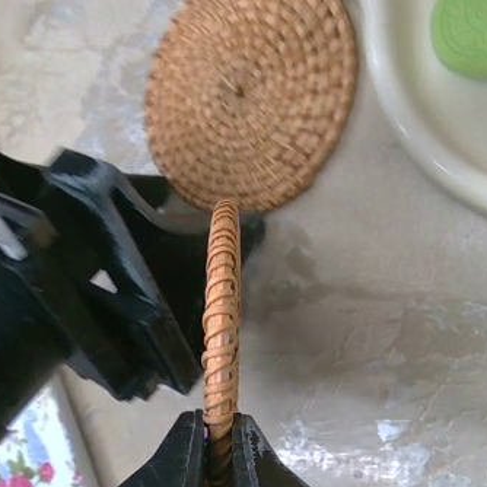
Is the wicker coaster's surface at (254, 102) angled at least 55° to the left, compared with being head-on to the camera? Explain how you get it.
Normal (right, down, forward): (-0.50, -0.05, -0.86)
Result: No

